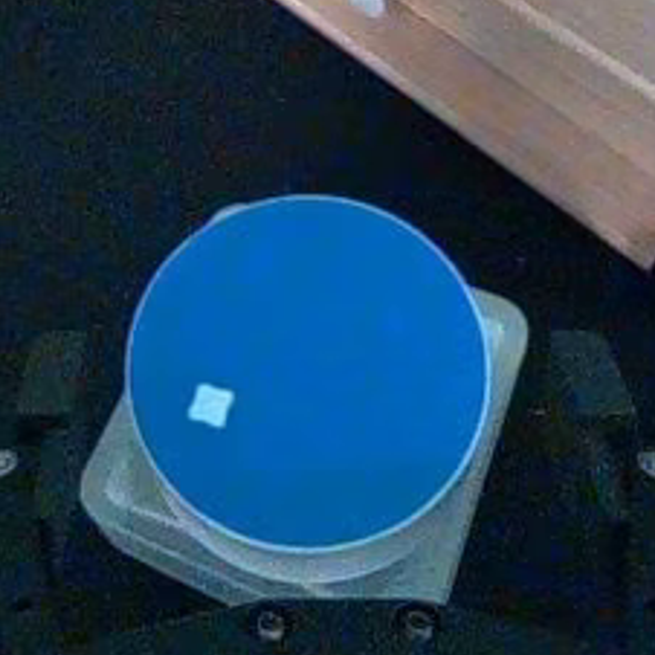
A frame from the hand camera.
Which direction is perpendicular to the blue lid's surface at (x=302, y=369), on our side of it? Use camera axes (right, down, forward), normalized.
[-0.04, -0.32, -0.95]
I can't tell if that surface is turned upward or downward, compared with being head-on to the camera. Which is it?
up
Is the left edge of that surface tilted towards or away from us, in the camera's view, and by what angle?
away by 3 degrees
